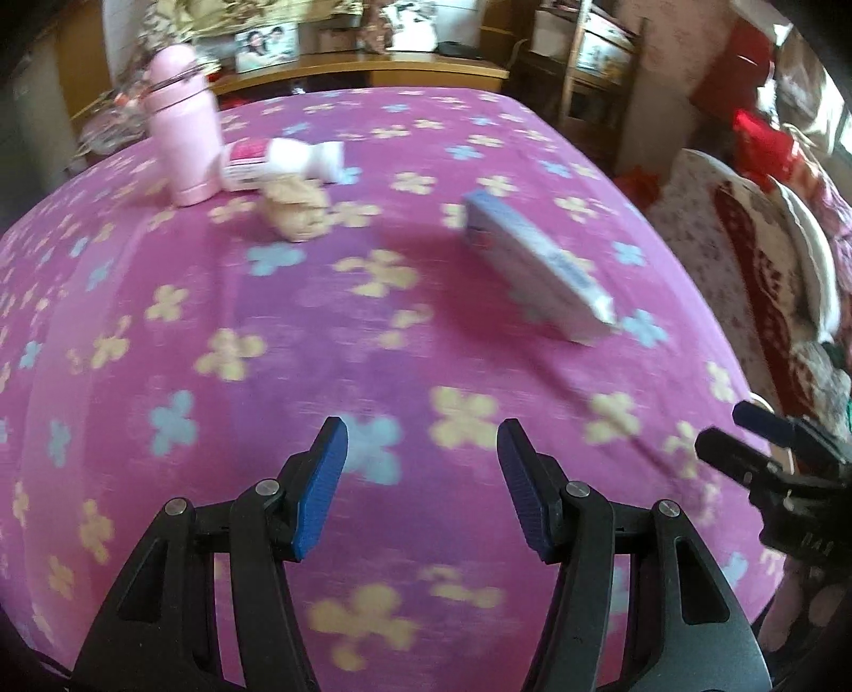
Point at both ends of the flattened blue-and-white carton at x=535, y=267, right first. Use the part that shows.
x=605, y=338 and x=460, y=201

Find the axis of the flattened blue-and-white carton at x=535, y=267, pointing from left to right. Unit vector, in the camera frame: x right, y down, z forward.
x=0.59, y=0.73, z=-0.34

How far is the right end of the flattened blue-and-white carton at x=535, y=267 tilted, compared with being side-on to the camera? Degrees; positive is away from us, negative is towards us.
-18

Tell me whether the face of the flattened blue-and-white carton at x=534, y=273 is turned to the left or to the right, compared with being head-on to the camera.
left

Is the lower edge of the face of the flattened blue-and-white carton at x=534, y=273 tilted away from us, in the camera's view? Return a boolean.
true

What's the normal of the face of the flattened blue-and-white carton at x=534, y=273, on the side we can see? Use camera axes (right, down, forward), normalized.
x=-0.80, y=0.56, z=-0.22

